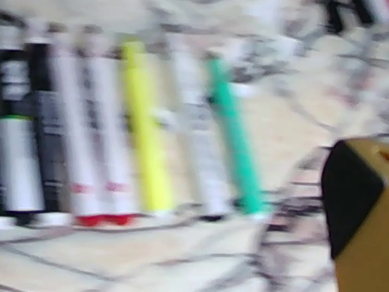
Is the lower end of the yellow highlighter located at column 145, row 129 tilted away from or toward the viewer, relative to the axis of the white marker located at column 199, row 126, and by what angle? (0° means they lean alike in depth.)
Toward by 1 degree
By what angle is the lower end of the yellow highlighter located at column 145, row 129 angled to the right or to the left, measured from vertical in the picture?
Right by 10 degrees
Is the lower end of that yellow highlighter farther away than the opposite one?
No
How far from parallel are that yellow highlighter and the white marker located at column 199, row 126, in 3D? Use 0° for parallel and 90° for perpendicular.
2 degrees
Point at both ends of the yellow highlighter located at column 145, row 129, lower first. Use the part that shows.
column 160, row 216 and column 129, row 40
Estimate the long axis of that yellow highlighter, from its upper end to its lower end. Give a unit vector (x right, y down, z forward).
x=0.20, y=0.97, z=-0.14
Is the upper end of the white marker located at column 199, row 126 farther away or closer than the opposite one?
Farther away
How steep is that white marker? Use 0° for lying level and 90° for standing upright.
0 degrees
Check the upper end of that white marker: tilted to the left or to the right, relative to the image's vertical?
Left
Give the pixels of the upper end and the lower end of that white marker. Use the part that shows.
column 176, row 30 and column 221, row 219
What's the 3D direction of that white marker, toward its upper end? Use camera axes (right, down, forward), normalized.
x=-0.23, y=-0.97, z=0.12
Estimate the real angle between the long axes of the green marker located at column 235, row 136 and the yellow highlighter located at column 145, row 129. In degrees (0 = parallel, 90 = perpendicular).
3 degrees
